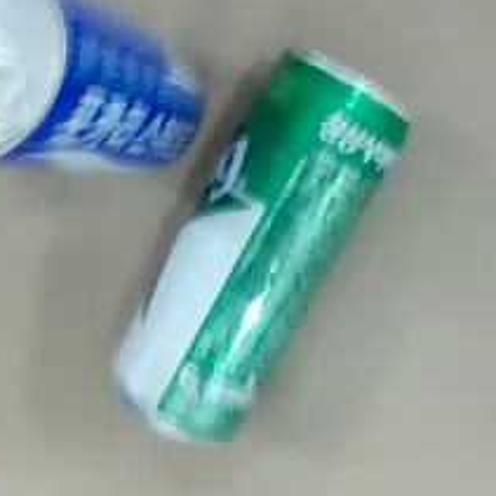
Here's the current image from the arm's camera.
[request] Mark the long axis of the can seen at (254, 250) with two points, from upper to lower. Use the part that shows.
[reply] (355, 74) and (155, 428)
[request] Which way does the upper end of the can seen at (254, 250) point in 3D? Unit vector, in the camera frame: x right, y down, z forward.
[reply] (0.49, -0.86, -0.15)
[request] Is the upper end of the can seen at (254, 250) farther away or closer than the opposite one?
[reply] Closer
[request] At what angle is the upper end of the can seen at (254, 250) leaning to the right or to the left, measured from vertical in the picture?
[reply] Right by 29 degrees
